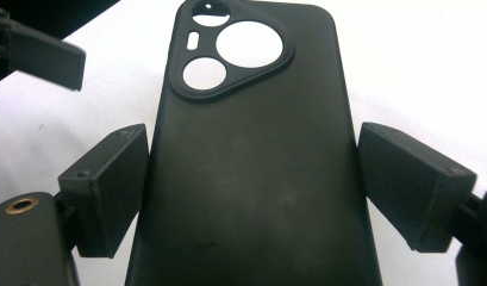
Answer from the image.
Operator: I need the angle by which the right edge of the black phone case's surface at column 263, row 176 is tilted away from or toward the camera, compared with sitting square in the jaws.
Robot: toward by 1 deg
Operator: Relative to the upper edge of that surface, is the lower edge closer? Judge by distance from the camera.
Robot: yes
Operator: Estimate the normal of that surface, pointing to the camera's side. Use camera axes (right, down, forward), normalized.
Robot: [0.03, -0.39, -0.92]
